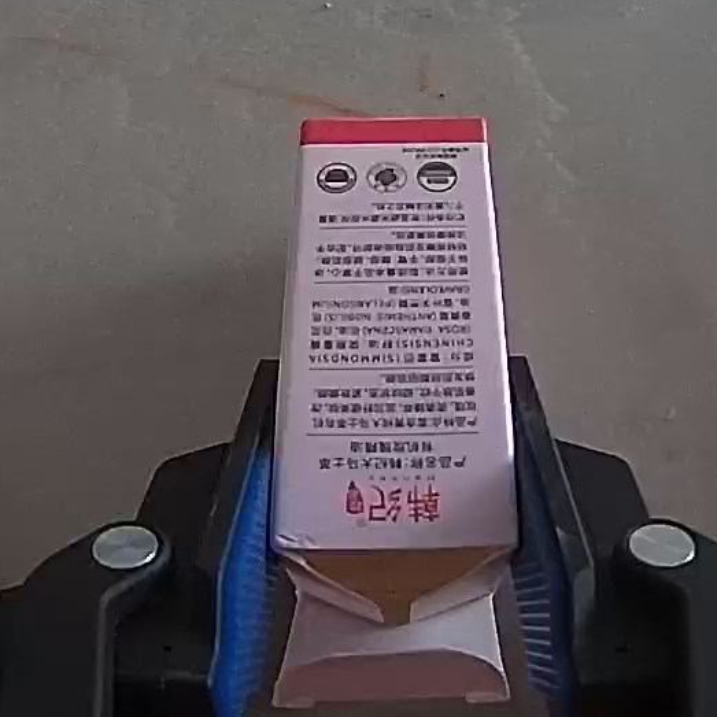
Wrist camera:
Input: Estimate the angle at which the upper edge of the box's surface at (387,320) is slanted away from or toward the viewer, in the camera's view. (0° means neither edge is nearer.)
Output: Away from the viewer by 33 degrees.
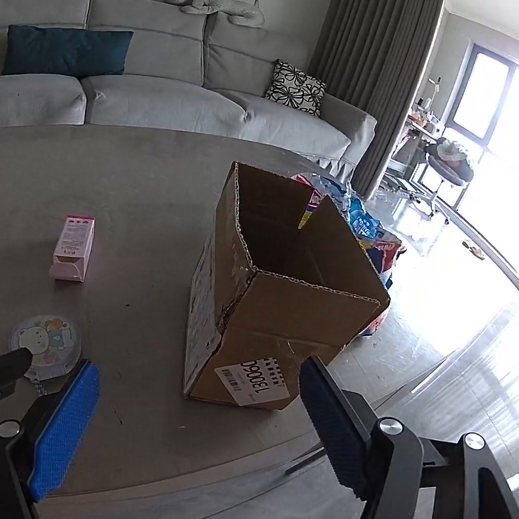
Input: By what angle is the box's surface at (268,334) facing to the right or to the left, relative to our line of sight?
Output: To the right by 9 degrees.
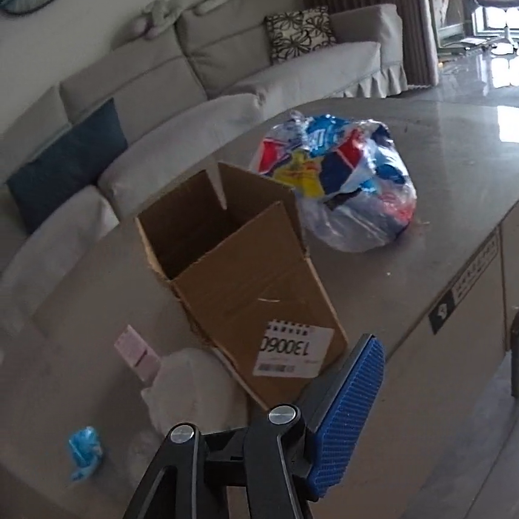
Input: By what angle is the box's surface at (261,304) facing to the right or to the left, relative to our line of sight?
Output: To the right by 29 degrees.
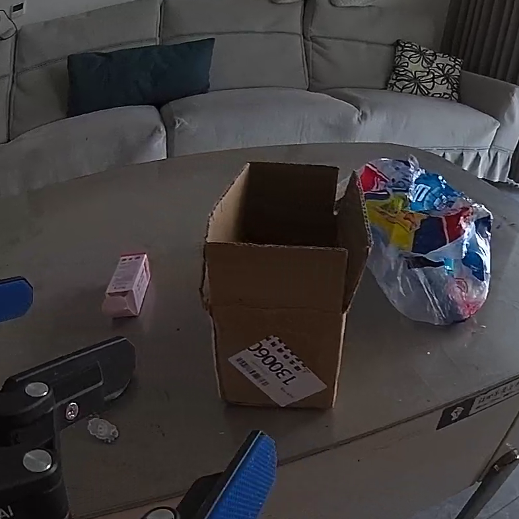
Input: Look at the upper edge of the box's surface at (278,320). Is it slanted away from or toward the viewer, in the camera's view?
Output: Toward the viewer.
